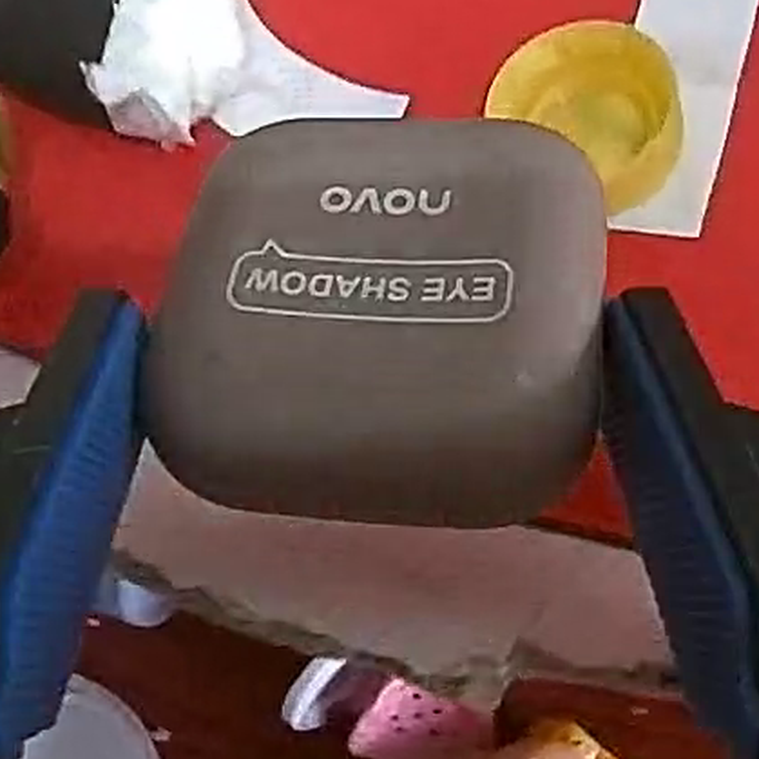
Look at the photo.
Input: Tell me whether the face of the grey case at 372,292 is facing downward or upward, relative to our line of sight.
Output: Upward.
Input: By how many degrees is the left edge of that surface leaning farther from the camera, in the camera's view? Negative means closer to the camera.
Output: 10
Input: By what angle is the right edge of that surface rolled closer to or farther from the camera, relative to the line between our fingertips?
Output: 9 degrees closer to the camera.
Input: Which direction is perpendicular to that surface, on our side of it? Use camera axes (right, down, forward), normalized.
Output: (-0.15, -0.45, -0.88)
